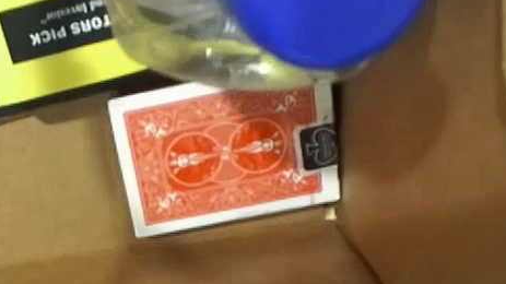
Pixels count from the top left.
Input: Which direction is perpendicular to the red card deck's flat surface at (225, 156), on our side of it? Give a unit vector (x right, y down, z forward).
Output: (0.20, 0.41, -0.89)
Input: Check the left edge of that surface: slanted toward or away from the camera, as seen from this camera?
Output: toward
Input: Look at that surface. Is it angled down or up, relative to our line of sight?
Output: down
